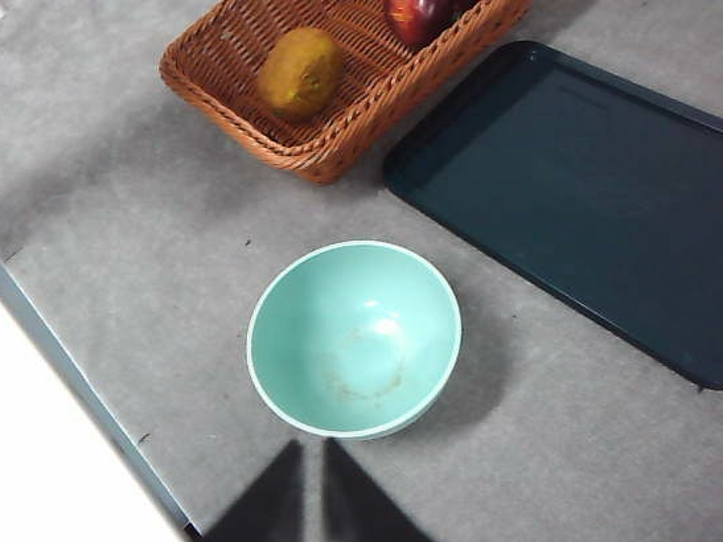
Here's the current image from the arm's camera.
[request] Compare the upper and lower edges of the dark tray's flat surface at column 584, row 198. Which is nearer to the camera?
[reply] lower
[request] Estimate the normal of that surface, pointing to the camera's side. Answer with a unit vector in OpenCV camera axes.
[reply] (-0.19, -0.52, -0.84)
